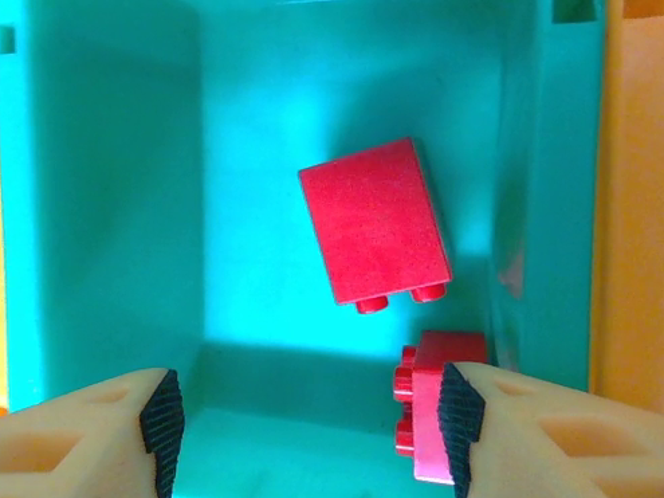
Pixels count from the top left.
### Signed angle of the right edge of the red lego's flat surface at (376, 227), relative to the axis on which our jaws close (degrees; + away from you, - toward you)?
-17

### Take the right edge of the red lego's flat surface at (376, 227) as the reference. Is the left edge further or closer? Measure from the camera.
further

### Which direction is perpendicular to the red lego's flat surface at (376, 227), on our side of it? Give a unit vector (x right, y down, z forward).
[-0.24, 0.17, -0.96]

